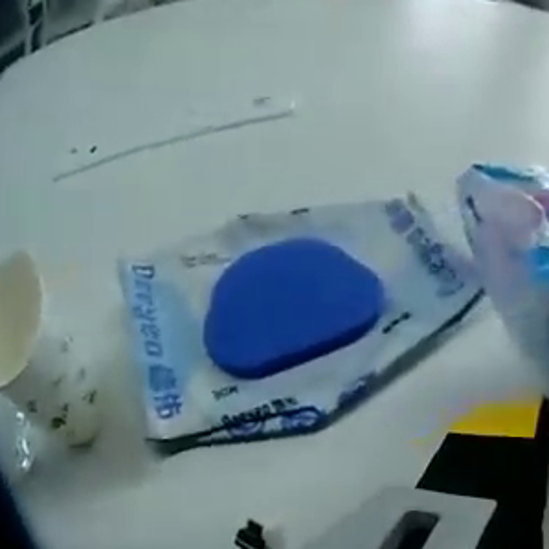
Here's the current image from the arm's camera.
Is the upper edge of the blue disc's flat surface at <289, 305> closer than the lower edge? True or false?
false
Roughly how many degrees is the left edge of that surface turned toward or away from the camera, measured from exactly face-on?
7 degrees away
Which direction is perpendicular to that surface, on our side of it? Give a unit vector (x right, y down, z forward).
x=-0.13, y=-0.57, z=-0.81
